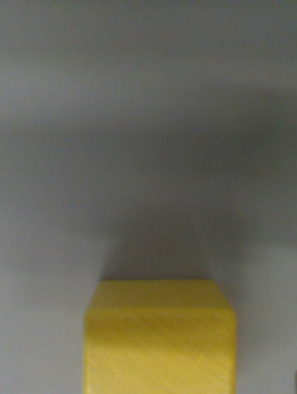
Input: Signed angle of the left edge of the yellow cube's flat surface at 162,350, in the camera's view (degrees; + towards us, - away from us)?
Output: 4
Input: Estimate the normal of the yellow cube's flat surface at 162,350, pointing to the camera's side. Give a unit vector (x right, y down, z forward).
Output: x=0.04, y=0.04, z=-1.00
